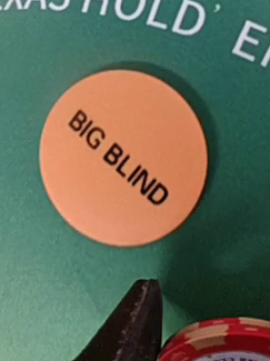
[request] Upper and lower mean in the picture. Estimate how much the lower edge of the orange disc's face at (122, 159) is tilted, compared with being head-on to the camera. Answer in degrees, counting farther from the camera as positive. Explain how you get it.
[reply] Normal (right, down, forward): [-0.26, 0.15, -0.95]
Result: 5
